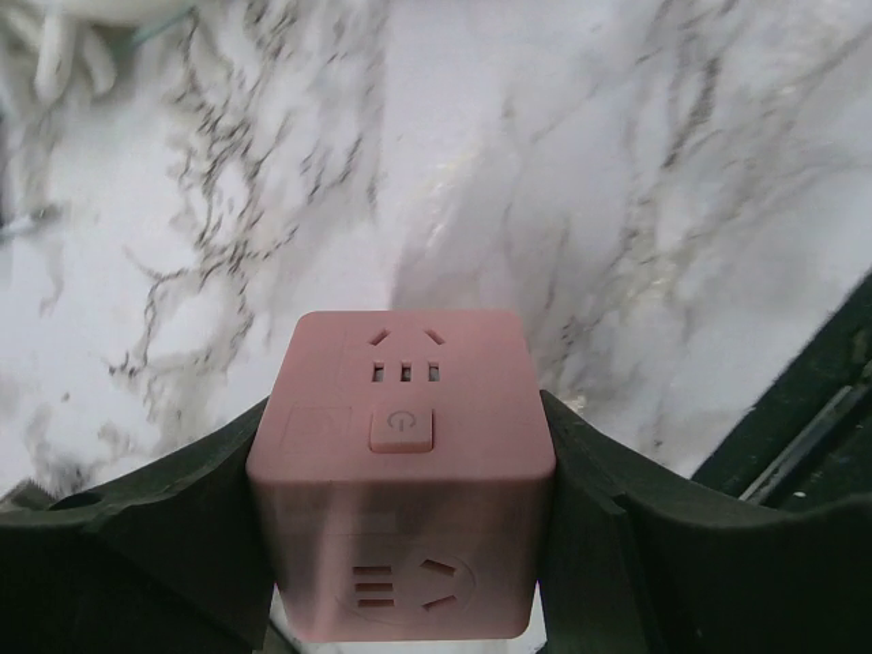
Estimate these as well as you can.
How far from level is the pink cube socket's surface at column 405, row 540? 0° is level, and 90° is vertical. 17°
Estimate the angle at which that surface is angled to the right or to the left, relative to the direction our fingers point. 1° right
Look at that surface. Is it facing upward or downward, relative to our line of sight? down
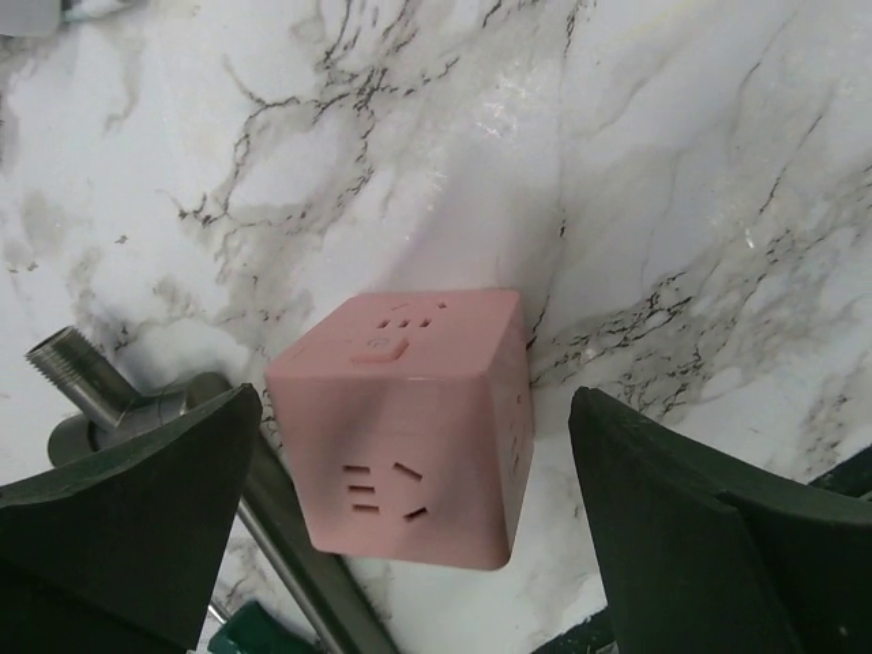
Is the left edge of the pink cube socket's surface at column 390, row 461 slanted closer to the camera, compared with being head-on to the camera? no
